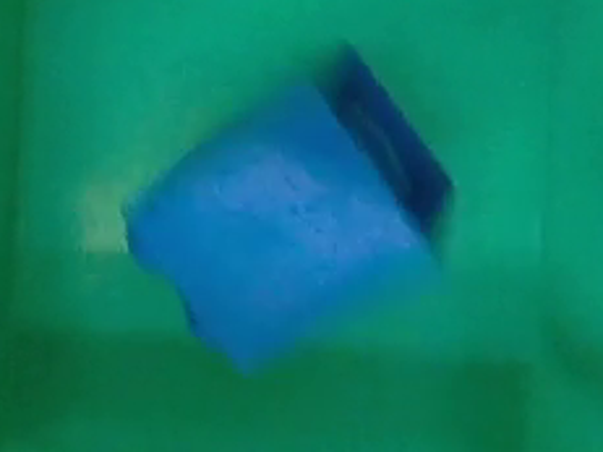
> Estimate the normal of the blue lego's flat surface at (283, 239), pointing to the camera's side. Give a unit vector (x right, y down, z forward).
x=-0.05, y=0.27, z=-0.96
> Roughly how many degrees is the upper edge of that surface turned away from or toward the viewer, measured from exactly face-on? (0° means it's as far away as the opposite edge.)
17 deg toward.
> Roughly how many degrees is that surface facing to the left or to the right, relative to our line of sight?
4 deg left.
